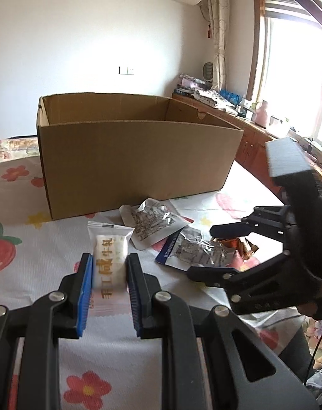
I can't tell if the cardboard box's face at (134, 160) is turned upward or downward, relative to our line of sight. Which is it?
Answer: downward
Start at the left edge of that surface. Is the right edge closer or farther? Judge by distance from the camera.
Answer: farther
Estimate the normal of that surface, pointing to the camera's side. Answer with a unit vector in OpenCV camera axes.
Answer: (0.48, 0.65, -0.59)
